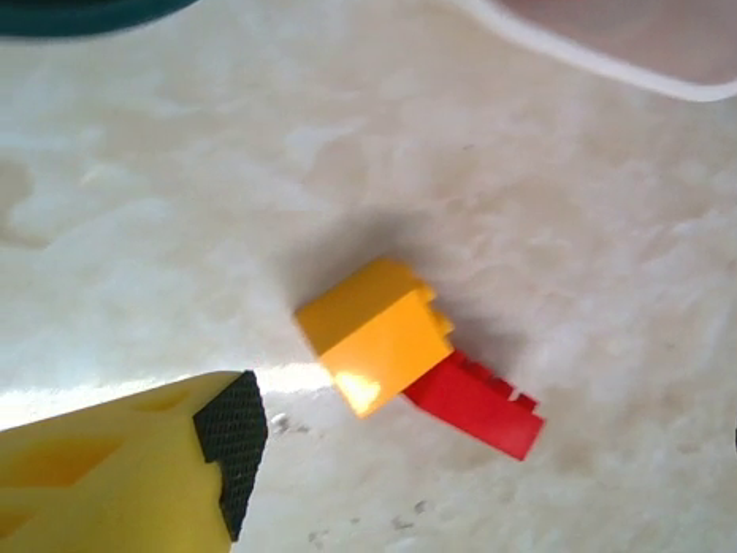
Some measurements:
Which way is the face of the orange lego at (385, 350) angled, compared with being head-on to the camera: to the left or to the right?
Right.
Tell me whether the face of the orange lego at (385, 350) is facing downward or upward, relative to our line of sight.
Down.
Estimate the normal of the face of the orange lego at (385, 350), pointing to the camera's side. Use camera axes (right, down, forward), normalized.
x=0.34, y=0.36, z=-0.87
